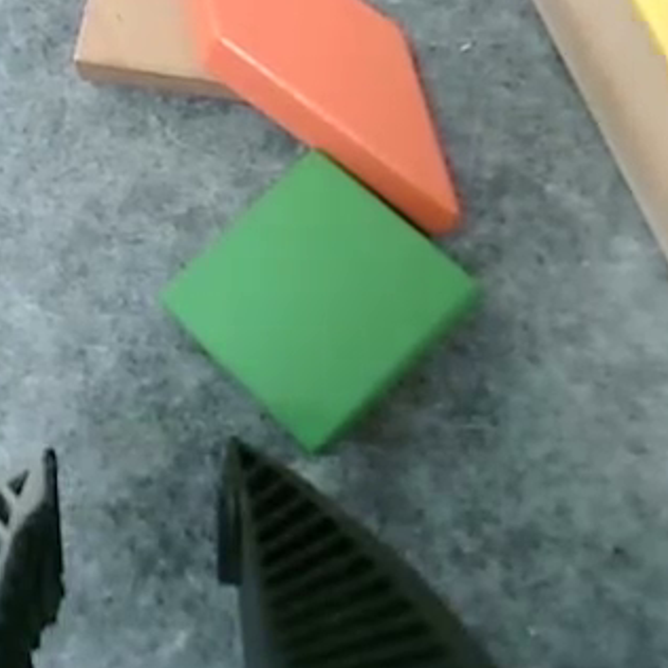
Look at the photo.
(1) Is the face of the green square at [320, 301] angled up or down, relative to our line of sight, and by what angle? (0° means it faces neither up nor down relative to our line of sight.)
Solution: Up by 11 deg
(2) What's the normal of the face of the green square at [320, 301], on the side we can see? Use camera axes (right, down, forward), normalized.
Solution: x=0.10, y=-0.16, z=-0.98
